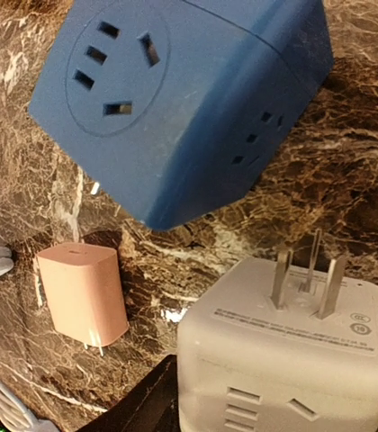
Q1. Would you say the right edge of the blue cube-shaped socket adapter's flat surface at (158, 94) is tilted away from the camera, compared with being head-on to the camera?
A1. no

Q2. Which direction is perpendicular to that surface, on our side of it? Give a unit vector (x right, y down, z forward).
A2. x=-0.48, y=0.19, z=-0.85

